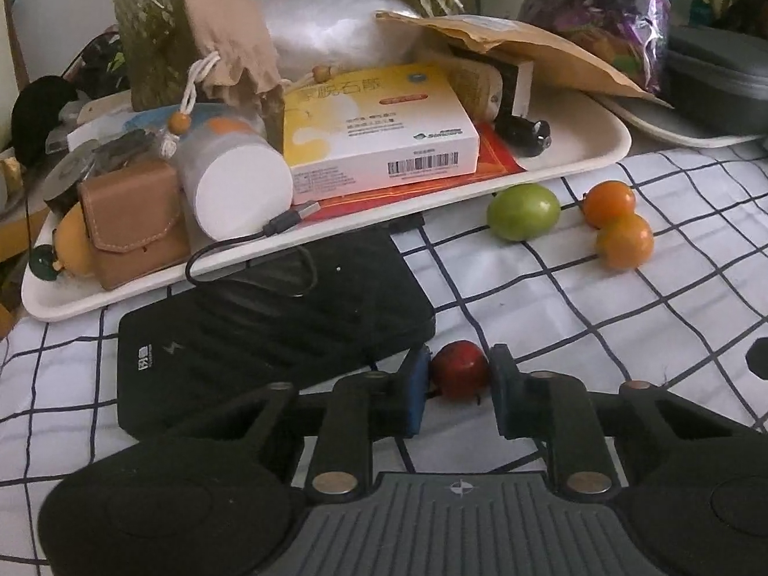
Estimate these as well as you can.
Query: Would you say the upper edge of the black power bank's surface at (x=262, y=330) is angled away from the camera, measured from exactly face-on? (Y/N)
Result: Y
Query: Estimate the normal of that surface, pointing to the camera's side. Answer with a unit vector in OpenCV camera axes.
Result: [-0.04, -0.61, -0.79]
